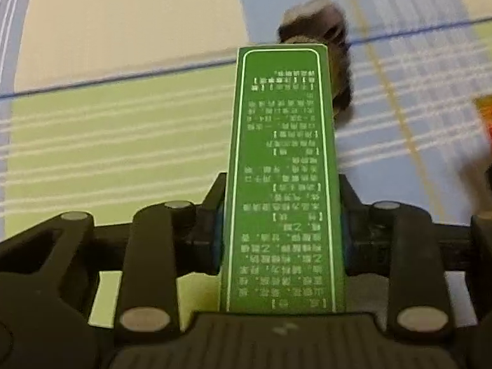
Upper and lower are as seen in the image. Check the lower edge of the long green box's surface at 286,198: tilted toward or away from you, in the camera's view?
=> toward me
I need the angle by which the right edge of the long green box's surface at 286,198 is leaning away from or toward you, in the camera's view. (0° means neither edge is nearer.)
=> 2° toward me
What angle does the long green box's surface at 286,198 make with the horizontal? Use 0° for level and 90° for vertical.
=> 10°
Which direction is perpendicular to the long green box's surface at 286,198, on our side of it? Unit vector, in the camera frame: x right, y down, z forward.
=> [-0.09, -0.50, -0.86]
